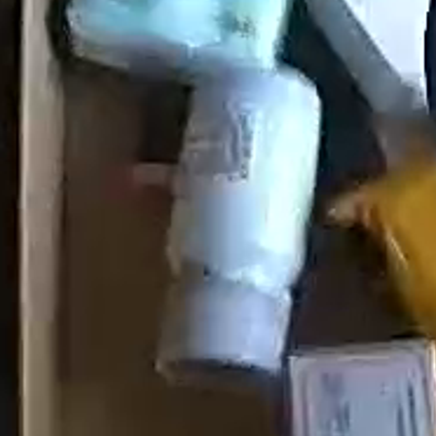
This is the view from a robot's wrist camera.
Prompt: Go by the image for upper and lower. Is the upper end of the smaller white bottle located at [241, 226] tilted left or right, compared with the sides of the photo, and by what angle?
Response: right by 7 degrees

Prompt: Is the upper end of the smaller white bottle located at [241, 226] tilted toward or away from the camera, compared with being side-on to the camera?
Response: away

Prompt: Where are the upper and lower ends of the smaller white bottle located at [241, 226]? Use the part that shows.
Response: [259, 66] and [220, 384]

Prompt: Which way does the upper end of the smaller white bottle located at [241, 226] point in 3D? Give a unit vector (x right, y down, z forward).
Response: [0.10, -0.94, 0.33]

